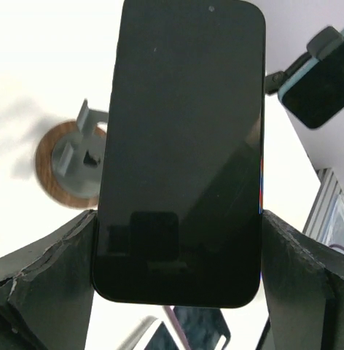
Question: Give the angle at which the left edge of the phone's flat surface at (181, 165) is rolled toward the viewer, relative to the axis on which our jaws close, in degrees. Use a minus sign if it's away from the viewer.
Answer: 3

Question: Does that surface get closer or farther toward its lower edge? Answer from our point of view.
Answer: Closer

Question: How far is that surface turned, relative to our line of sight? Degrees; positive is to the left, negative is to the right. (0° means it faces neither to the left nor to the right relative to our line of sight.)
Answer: -2

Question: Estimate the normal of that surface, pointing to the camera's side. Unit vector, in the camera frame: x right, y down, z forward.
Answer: [0.01, -0.18, -0.98]

